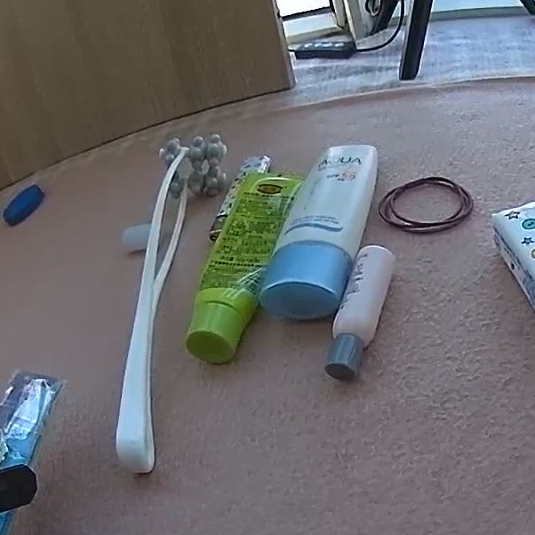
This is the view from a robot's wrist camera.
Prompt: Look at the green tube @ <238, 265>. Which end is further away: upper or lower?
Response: The upper end

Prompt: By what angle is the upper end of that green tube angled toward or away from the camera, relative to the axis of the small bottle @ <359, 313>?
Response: 17° away from the camera

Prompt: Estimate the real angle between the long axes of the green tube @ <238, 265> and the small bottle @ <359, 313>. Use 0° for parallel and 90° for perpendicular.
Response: 18°

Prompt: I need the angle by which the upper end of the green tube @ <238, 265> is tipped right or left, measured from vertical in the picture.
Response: 18° right

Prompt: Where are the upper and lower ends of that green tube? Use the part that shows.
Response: <274, 168> and <208, 364>

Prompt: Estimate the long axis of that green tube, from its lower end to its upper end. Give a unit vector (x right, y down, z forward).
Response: [0.17, -0.64, 0.75]

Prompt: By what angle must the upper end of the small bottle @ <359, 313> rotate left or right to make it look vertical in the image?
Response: Turn it 18° left

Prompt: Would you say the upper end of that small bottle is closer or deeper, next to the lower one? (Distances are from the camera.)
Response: Deeper

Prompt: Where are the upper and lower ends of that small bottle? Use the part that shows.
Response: <381, 246> and <338, 380>

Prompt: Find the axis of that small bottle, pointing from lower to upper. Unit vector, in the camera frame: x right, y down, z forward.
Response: [0.34, -0.78, 0.52]

